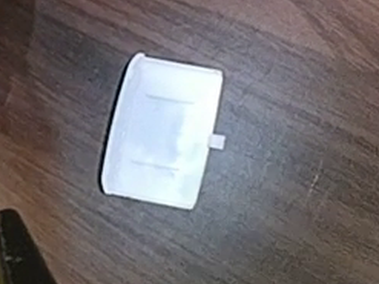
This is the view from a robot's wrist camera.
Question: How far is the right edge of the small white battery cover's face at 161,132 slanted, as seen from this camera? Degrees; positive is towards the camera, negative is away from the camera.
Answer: -9

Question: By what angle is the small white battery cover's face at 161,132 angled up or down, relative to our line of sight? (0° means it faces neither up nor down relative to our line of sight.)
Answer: 1 degree up

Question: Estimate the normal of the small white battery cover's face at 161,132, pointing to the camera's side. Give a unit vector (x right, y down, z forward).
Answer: [0.22, 0.00, -0.98]

